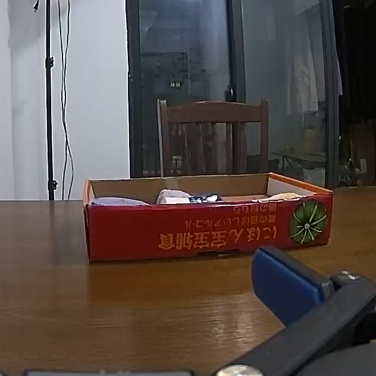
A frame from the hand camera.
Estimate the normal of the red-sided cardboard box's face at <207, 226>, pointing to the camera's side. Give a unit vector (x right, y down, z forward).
(0.16, 0.20, -0.97)
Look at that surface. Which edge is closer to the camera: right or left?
Left.
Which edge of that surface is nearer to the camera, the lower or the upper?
Upper.
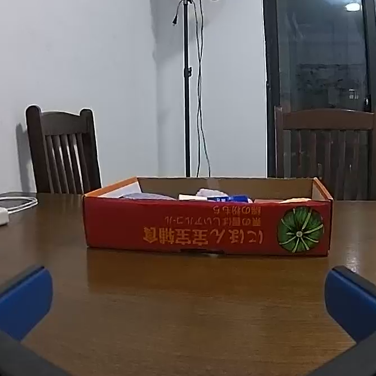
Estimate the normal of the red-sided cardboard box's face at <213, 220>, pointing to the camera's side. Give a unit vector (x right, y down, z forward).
(-0.25, 0.19, -0.95)
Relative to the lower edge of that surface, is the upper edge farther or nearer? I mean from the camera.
Nearer.
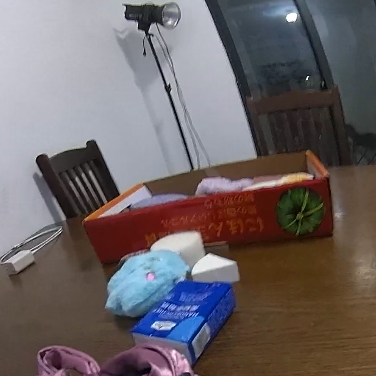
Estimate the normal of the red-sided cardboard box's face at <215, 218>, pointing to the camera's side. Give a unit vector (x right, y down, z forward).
(-0.25, 0.29, -0.92)
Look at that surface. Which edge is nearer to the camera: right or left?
Right.
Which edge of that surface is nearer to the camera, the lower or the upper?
Upper.
